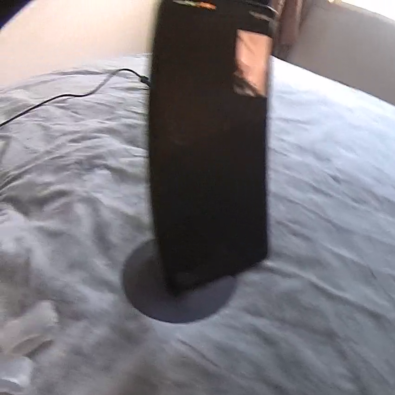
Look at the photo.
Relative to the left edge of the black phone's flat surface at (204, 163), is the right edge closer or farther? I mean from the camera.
Farther
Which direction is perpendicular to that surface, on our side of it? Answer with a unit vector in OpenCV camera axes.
x=0.50, y=0.08, z=-0.86
